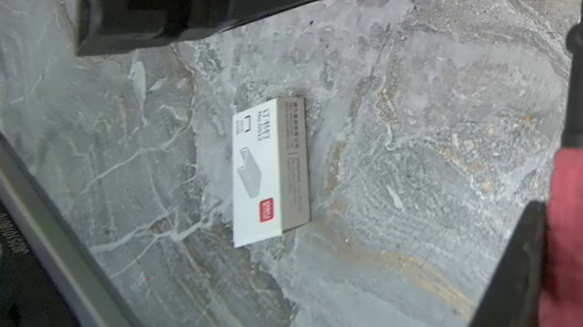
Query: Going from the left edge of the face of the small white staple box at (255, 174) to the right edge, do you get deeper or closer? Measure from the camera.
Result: Closer
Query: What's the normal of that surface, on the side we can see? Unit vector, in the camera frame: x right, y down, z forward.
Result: (-0.78, 0.06, -0.62)
